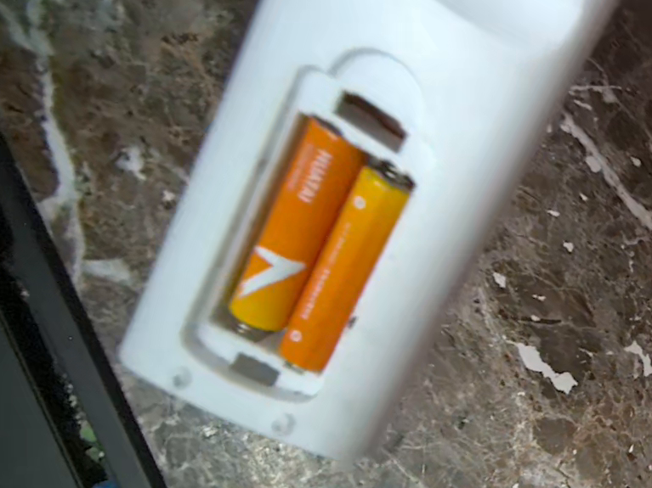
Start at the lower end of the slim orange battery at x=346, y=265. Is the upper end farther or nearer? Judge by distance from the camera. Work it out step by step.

Ends: upper x=393, y=168; lower x=298, y=367
Axis, lower to upper (right, down, forward): (0.37, -0.85, -0.37)
Result: nearer

